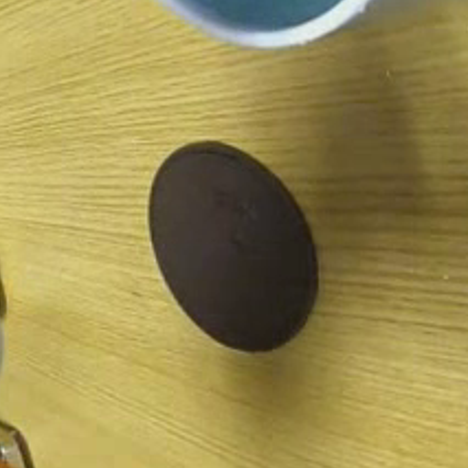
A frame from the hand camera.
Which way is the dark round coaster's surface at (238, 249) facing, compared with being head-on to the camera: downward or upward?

Down.

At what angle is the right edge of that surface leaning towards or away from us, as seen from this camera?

42° towards.

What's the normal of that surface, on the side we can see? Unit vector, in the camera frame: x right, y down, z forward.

(-0.64, 0.31, -0.70)

